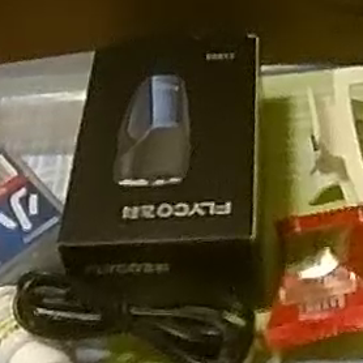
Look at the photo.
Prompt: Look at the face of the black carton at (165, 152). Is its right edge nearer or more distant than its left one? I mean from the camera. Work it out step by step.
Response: Normal (right, down, forward): (-0.15, -0.68, -0.72)
Result: Nearer

